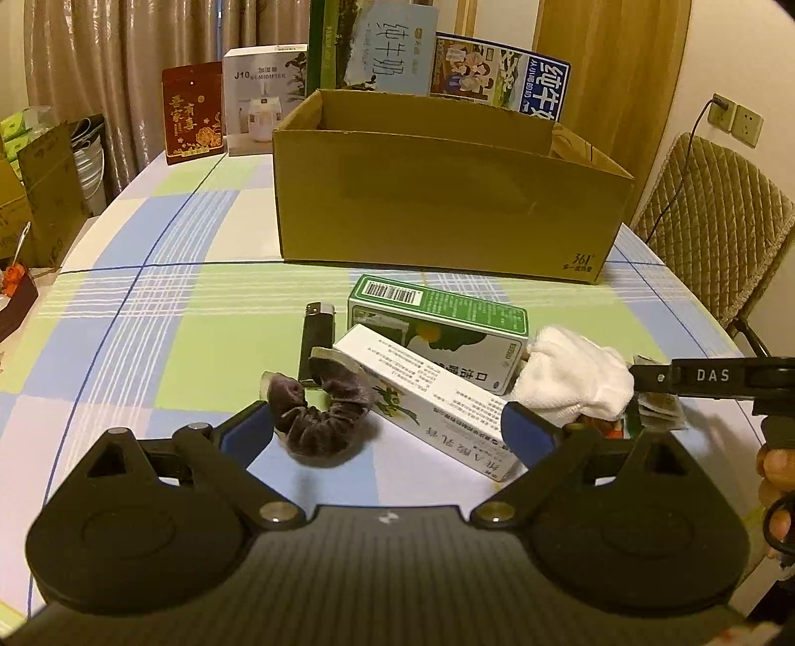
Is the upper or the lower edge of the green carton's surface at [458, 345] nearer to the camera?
Upper
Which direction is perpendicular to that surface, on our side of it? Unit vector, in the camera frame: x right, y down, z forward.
[-0.21, 0.58, -0.79]
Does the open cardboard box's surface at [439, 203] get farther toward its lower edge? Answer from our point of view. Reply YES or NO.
YES
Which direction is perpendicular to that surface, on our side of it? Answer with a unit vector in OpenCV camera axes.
[0.03, 0.72, -0.70]
